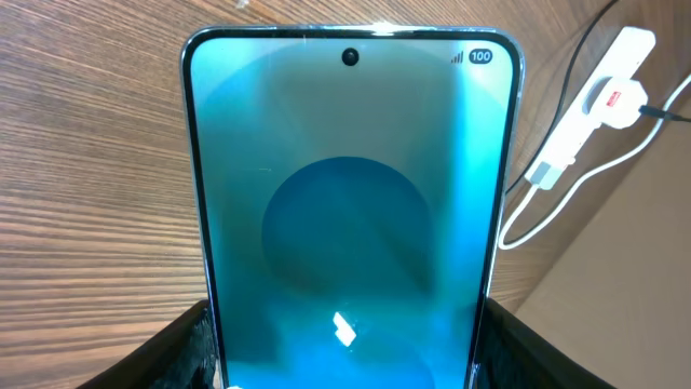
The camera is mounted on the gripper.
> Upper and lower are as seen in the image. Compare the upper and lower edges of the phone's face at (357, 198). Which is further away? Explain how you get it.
Normal (right, down, forward): (0.01, 0.30, -0.95)
Result: lower
